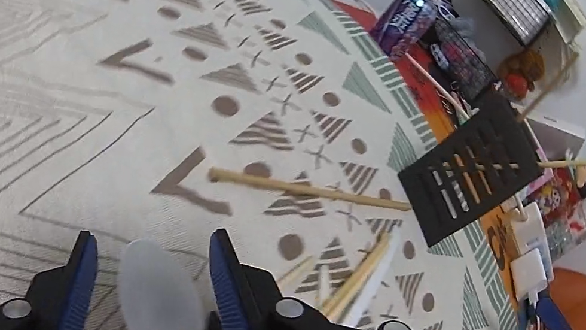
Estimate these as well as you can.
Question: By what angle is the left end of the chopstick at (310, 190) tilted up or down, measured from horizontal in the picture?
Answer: Up by 10°

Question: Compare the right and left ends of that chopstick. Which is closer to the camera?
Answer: Left

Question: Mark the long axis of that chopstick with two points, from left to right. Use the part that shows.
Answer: (208, 172) and (411, 207)

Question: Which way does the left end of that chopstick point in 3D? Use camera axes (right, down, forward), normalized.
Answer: (-0.76, -0.16, -0.63)

